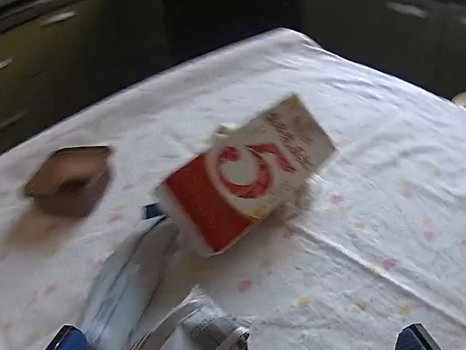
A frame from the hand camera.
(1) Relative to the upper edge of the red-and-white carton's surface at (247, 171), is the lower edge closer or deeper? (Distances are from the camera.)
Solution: Closer.
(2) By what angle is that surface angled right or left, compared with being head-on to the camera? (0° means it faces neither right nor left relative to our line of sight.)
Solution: 25° right.
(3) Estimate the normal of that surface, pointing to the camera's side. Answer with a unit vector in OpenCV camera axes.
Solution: (0.38, -0.26, -0.89)
